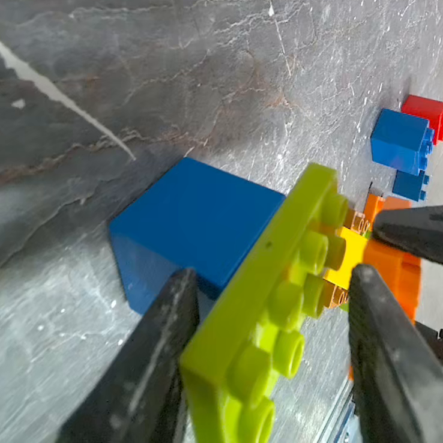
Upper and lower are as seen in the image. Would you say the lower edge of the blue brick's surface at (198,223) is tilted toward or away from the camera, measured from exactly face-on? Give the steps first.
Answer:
Normal (right, down, forward): [-0.10, -0.70, -0.71]
Result: toward the camera
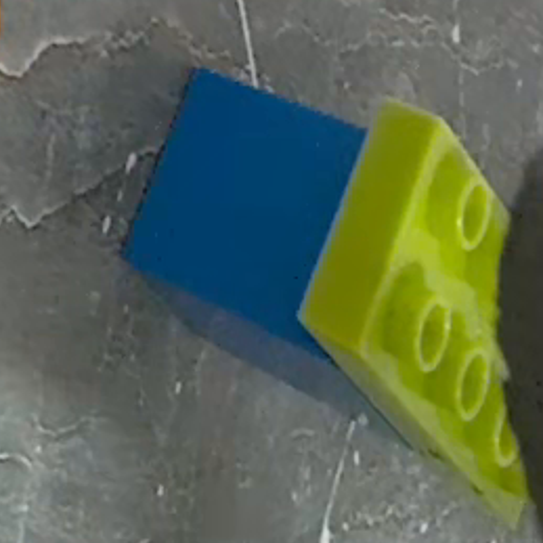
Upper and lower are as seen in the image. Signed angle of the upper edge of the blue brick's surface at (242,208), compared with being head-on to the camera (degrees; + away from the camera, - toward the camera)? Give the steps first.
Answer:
Normal (right, down, forward): [-0.37, -0.26, -0.89]
Result: 18
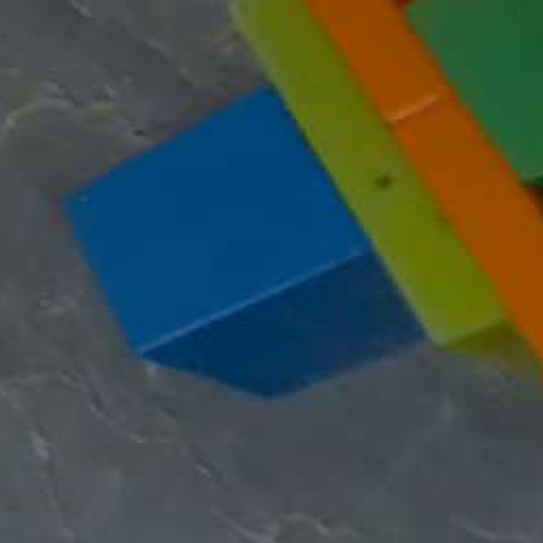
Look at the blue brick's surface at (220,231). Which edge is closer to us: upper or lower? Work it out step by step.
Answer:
Normal (right, down, forward): [-0.49, -0.24, -0.84]
Result: the lower edge
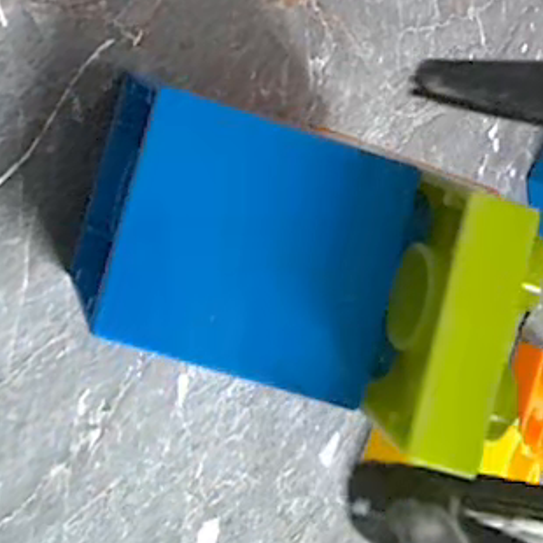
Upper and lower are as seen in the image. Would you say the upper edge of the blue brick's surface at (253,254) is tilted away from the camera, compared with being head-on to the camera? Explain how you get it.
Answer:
Normal (right, down, forward): [0.28, 0.25, -0.93]
Result: nope
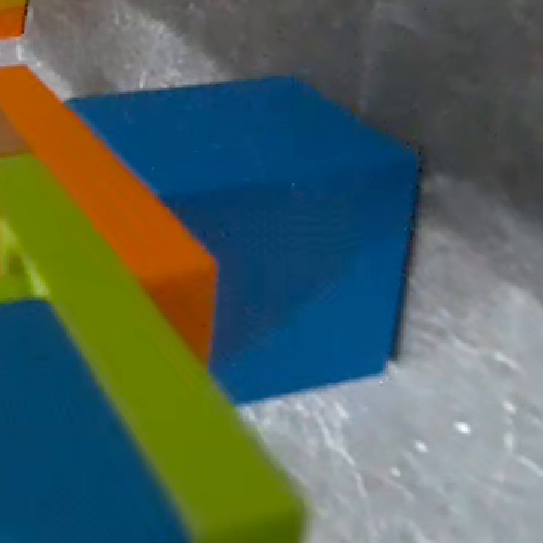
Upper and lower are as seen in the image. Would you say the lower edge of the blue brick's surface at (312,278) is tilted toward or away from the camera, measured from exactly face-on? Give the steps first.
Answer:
Normal (right, down, forward): [0.42, 0.46, -0.78]
Result: away from the camera
